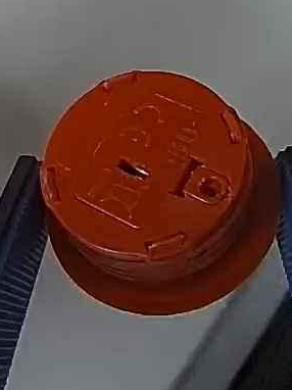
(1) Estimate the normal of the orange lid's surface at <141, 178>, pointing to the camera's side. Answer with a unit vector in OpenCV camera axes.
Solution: (-0.09, -0.32, -0.94)
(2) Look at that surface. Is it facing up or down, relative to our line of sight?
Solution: up
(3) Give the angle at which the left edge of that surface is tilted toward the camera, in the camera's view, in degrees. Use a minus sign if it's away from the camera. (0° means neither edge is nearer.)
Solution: -6
